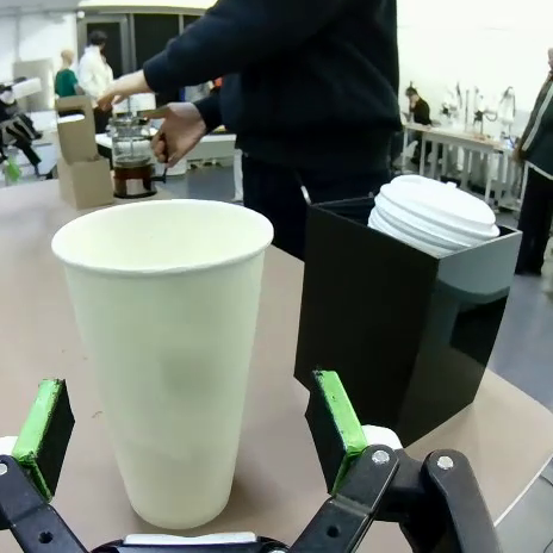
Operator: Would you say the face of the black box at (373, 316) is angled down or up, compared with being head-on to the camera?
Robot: Down.
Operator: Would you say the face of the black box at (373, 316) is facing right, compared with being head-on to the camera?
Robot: Nope.
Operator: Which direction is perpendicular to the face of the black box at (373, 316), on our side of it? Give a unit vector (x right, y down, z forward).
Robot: [-0.83, 0.18, -0.53]
